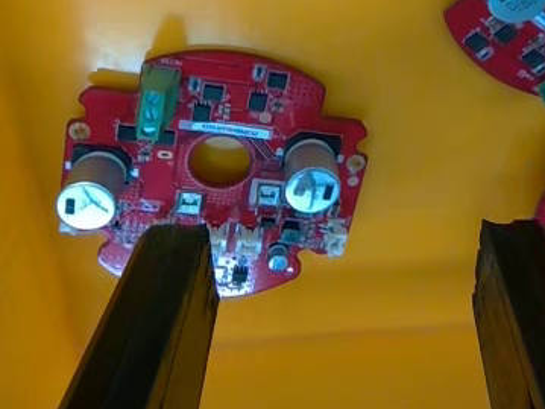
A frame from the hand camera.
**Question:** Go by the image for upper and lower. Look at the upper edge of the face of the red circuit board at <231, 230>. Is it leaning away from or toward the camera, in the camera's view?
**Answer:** Toward.

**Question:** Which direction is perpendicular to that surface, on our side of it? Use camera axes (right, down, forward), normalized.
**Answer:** [0.00, 0.63, -0.78]

